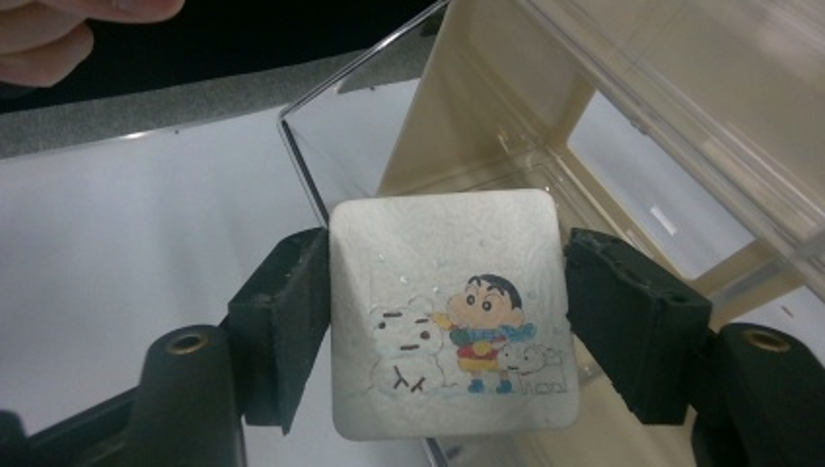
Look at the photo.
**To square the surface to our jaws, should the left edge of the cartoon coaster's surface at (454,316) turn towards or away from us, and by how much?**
Turn it 2° towards us

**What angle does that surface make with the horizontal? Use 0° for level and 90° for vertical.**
18°

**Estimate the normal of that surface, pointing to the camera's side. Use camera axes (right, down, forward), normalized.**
x=-0.03, y=-0.27, z=-0.96

